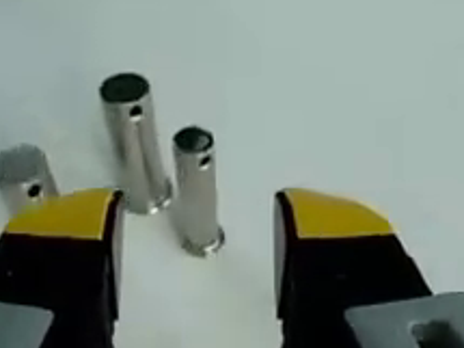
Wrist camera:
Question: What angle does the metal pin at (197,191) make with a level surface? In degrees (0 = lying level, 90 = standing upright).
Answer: 88°.

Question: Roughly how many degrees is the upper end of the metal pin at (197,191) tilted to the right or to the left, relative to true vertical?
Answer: 0°.

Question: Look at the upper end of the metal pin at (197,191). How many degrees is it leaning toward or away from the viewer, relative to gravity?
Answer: Away from the viewer by 2°.

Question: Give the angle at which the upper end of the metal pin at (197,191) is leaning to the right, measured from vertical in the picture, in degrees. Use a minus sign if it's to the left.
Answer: -4

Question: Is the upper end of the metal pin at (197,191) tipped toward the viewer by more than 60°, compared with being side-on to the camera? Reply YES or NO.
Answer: NO

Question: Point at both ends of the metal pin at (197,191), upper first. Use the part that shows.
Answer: (192,126) and (201,256)

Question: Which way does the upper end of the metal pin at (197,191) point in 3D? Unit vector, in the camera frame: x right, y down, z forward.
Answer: [0.00, -0.69, -0.73]

